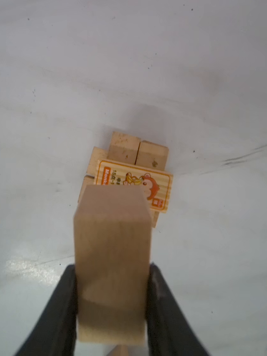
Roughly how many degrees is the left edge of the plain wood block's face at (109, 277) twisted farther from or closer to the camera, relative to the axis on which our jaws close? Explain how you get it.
Normal (right, down, forward): x=0.11, y=0.31, z=-0.94
Line between the fingertips: x=0.99, y=-0.01, z=0.12
Result: 0 degrees

